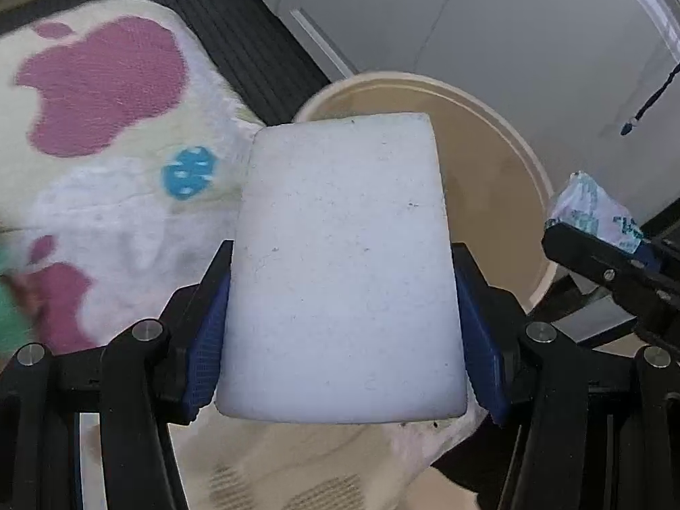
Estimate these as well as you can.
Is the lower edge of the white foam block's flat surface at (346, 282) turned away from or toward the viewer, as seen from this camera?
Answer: toward the viewer
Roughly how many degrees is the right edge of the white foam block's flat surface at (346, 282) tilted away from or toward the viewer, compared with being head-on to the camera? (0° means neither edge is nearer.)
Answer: toward the viewer by 9 degrees
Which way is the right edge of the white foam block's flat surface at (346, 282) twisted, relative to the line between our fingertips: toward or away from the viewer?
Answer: toward the viewer
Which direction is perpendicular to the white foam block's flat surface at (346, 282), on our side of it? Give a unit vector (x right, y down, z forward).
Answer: [-0.16, -0.38, -0.91]
